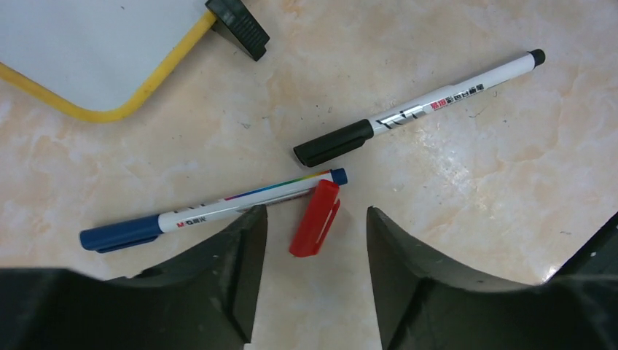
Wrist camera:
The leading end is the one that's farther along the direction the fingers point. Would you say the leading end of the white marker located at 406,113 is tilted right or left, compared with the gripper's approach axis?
Right
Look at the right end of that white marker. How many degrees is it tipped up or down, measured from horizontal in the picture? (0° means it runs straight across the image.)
23 degrees up
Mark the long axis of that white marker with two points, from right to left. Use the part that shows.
544,55 and 297,159
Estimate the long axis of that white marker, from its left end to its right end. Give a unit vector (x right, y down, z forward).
[0.92, -0.39, -0.01]
